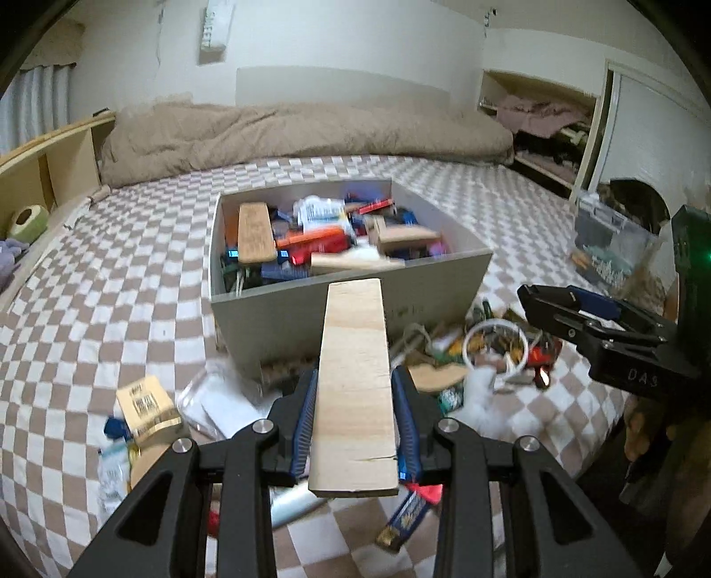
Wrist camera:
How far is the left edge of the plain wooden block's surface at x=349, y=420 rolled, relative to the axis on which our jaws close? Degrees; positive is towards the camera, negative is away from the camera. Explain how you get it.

Normal (right, down, forward): [-0.02, -0.76, -0.65]
Line between the fingertips: [1.00, 0.01, 0.02]
Result: -2

